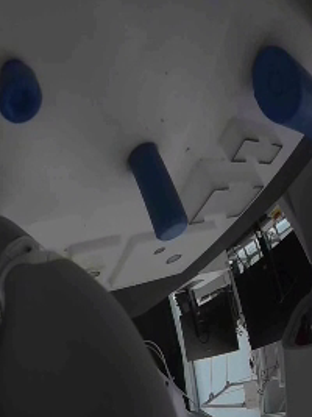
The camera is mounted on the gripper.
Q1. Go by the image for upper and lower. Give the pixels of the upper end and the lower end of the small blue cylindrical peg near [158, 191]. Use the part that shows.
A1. [139, 145] and [174, 238]

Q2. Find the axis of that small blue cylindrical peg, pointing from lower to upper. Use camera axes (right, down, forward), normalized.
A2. [-0.37, -0.84, 0.39]

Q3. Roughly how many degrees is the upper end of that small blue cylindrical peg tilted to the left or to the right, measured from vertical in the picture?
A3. Left by 21 degrees

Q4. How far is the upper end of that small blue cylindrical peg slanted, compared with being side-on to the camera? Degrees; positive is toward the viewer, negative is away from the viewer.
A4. -27

